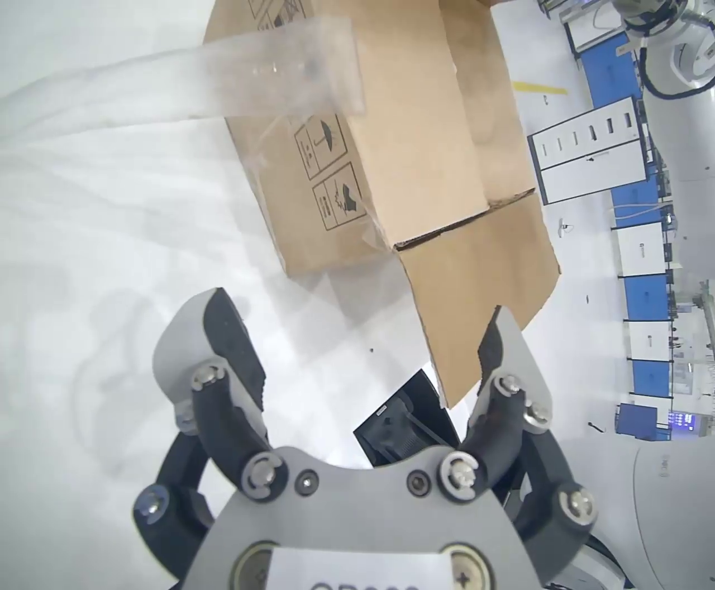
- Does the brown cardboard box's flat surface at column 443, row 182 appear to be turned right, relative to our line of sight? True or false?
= true
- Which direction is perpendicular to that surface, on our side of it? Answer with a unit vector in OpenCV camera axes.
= [0.61, -0.01, -0.80]
